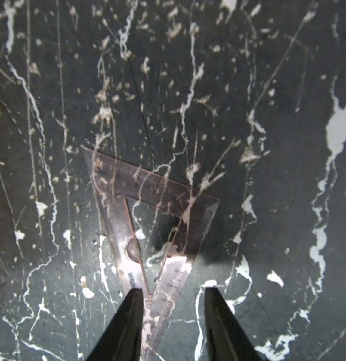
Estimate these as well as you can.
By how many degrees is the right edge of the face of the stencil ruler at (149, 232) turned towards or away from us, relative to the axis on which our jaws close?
2 degrees towards
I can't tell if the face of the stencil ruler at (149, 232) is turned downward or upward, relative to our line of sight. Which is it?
down
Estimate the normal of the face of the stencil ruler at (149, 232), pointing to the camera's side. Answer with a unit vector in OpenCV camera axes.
x=-0.06, y=0.26, z=-0.96
